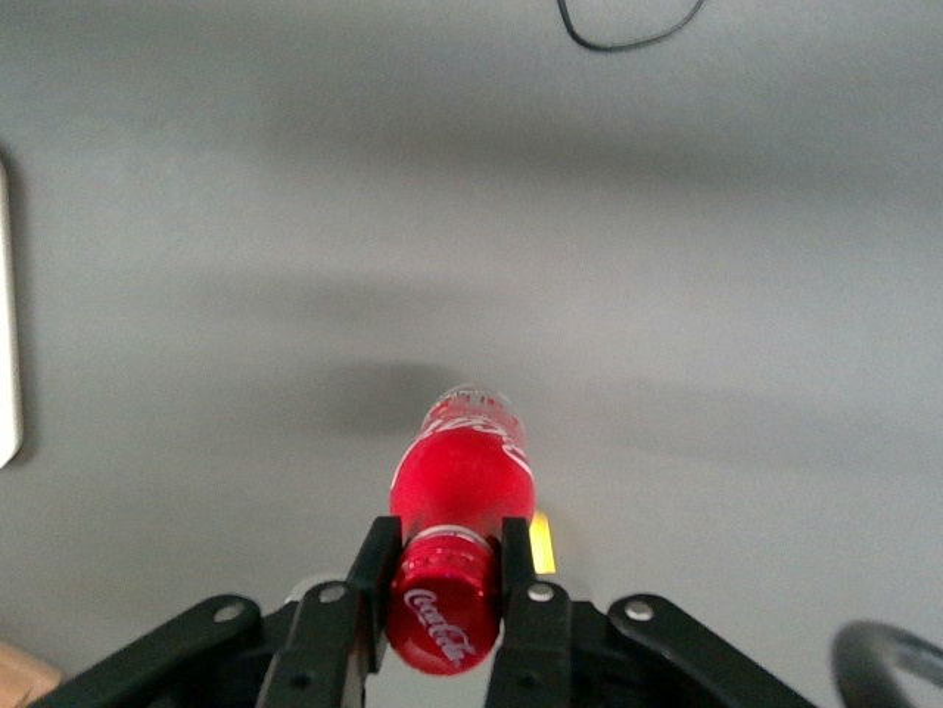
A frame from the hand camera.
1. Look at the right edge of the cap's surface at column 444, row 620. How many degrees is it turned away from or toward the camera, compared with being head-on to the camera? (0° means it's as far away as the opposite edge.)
toward the camera by 5°
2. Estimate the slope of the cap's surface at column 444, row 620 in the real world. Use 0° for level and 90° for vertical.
9°
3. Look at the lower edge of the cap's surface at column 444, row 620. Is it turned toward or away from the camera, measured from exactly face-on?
away from the camera
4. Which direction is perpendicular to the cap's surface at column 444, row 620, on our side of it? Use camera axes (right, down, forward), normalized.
[-0.03, 0.09, -1.00]
